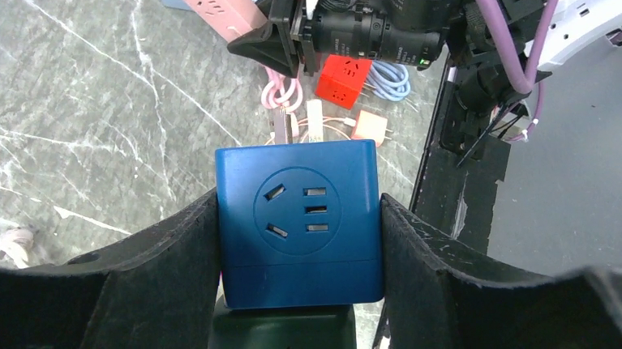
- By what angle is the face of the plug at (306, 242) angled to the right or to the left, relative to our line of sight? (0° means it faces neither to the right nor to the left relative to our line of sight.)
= 3° to the left
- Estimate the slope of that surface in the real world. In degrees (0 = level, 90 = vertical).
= 15°
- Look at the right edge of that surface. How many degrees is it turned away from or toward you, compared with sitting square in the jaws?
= 1° toward me
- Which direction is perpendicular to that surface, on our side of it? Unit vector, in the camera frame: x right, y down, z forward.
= x=-0.03, y=-0.05, z=-1.00
